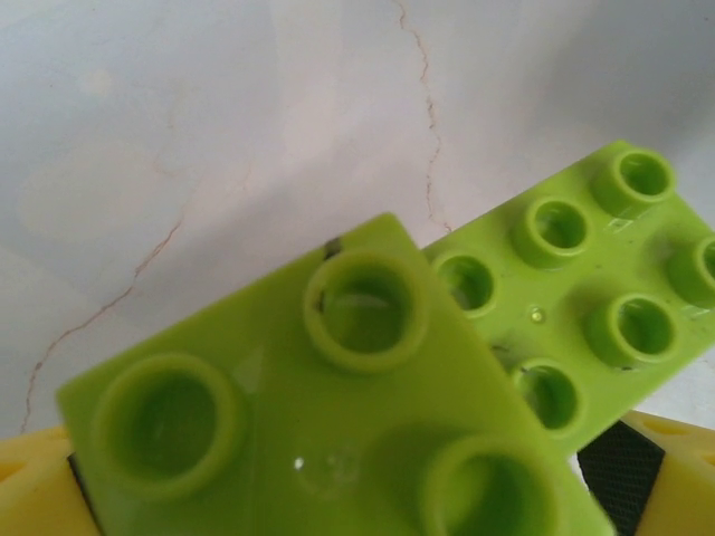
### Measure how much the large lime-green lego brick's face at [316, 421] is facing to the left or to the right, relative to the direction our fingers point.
left by 1°

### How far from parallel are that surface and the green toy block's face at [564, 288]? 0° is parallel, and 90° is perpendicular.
4°

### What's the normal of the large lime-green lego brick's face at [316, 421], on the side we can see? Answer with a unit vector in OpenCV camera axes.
(-0.03, -0.33, -0.94)

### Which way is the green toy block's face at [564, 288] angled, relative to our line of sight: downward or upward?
up

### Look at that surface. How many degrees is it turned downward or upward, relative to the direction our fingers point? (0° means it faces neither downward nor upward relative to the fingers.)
up by 44°

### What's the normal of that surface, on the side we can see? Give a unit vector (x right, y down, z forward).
(0.04, -0.32, -0.95)

